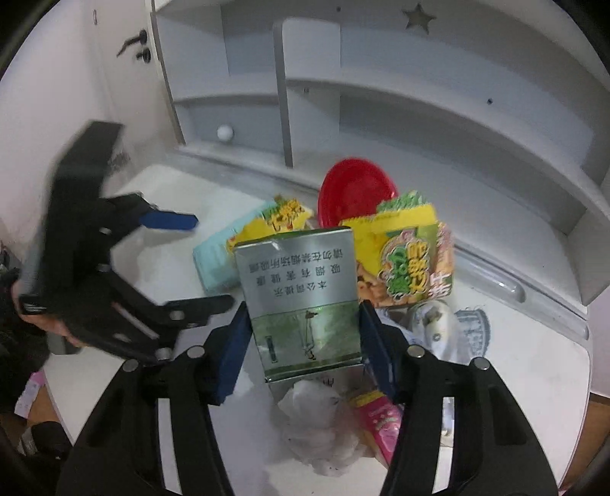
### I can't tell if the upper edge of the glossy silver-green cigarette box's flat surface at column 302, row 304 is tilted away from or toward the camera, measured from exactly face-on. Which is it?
Toward

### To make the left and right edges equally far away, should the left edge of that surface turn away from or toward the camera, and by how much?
Turn it 7 degrees away from the camera

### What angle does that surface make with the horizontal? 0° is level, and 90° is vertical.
44 degrees

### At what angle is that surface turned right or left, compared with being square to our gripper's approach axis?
7 degrees right

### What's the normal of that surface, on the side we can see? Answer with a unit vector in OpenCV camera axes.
x=0.12, y=0.08, z=-0.99

